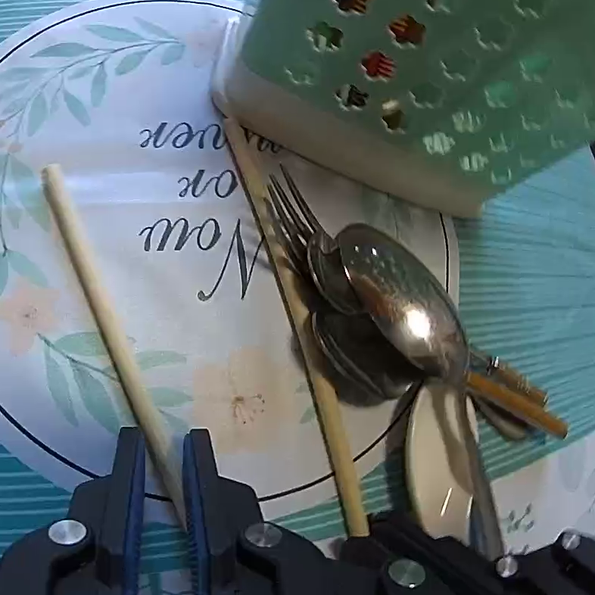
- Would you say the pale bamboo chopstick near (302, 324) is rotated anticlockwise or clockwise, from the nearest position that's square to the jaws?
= Anticlockwise.
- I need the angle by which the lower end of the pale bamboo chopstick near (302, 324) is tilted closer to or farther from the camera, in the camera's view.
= Closer by 4 degrees.
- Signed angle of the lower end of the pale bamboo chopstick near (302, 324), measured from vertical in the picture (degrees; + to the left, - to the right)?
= -18
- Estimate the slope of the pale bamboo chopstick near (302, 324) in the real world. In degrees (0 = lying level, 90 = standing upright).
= 1 degree.
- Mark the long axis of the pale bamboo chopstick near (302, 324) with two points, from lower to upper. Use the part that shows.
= (358, 537) and (225, 117)
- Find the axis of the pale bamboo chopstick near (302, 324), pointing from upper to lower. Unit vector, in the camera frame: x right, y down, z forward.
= (0.31, 0.94, -0.12)
